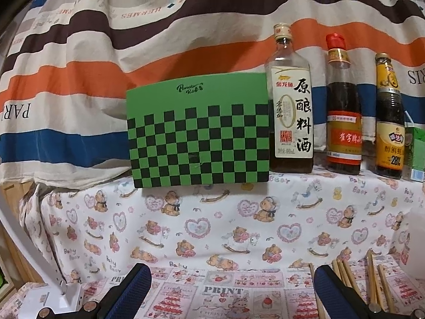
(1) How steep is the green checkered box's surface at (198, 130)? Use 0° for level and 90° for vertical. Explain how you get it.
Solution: Normal (right, down, forward): x=-0.12, y=0.14, z=-0.98
Up: x=-0.06, y=-1.00, z=-0.06
Result: 86°
